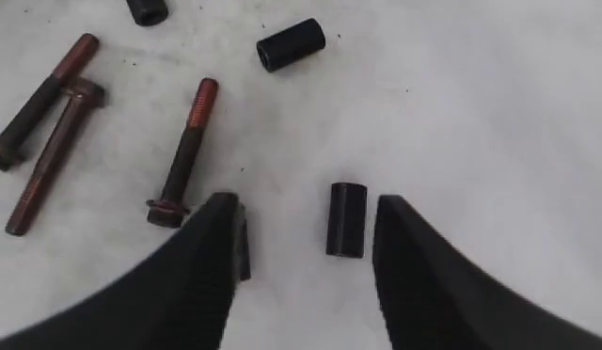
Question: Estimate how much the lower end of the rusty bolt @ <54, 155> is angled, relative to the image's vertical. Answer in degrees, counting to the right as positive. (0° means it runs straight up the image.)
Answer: -27

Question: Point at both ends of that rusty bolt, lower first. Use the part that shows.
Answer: <13, 235> and <92, 82>

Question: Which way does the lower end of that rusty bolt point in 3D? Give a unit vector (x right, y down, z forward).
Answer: [-0.35, 0.93, -0.10]

